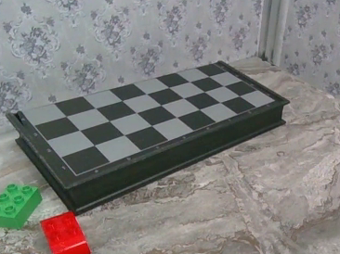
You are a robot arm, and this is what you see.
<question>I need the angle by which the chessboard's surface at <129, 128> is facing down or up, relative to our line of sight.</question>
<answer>57 degrees up</answer>
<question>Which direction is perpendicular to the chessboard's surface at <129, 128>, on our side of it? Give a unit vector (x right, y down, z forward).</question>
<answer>[-0.03, -0.84, -0.55]</answer>
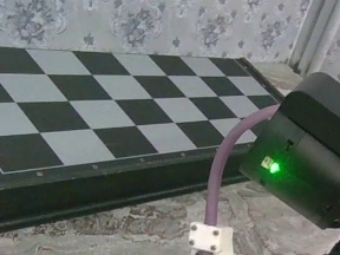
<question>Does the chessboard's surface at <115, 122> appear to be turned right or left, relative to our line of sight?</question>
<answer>right</answer>
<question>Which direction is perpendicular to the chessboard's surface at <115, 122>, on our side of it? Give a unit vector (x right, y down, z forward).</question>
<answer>[0.22, -0.81, -0.55]</answer>
